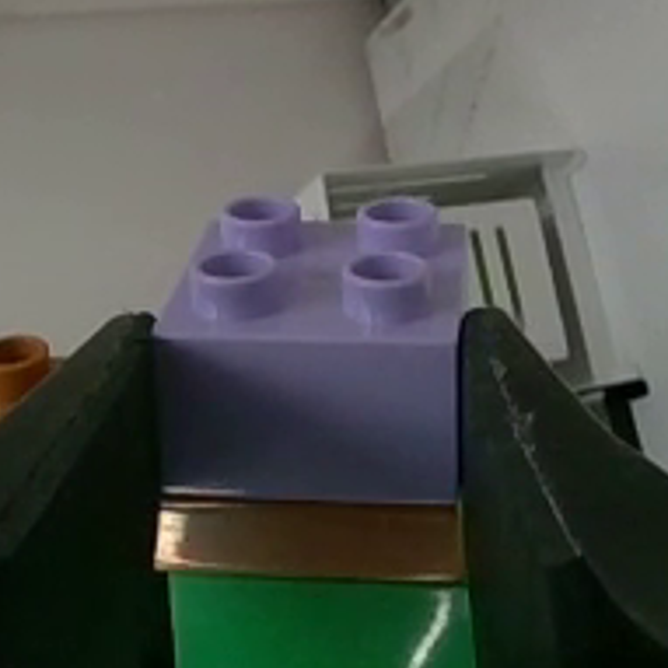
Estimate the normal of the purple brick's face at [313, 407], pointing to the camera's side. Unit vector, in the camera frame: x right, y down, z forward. [-0.08, 0.42, -0.90]
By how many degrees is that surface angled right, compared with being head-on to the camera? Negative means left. -6
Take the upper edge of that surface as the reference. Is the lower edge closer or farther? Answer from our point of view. Farther.
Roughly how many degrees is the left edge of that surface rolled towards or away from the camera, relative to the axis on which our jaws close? 3° away.
